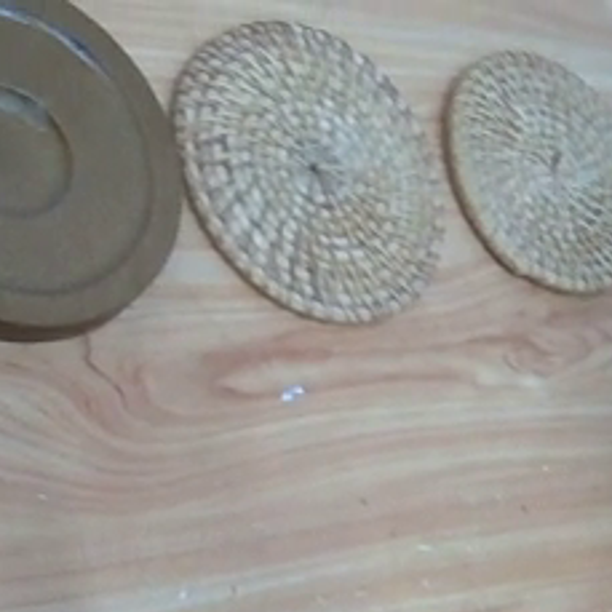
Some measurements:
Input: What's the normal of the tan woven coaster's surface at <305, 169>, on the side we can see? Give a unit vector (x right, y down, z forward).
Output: (0.58, -0.42, -0.69)
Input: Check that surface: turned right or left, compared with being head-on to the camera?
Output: Right
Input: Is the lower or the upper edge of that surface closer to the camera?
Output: Lower
